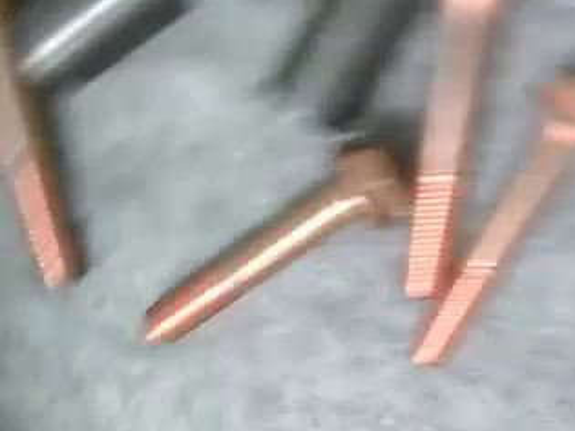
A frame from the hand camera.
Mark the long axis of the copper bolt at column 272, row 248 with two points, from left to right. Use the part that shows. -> column 142, row 335 and column 394, row 165
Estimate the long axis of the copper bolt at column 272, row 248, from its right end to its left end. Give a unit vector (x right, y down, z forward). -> x=-0.71, y=0.52, z=0.48
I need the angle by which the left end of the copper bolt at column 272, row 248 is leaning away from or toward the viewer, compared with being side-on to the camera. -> Away from the viewer by 32°.
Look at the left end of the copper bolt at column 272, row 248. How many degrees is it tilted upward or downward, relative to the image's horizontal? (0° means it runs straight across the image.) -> Downward by 34°.
